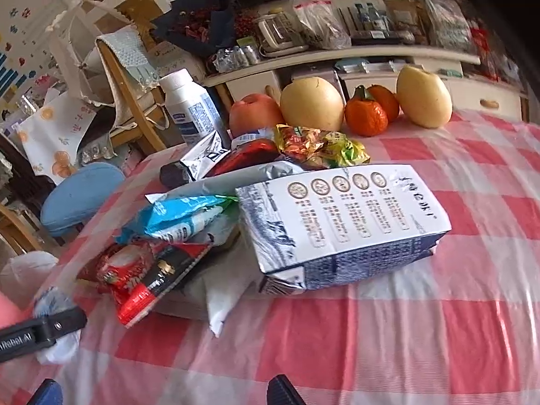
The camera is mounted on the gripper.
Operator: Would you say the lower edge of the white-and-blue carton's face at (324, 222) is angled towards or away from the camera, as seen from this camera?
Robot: Towards
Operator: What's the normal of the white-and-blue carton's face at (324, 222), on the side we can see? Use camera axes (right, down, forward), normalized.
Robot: (0.03, -0.61, -0.79)
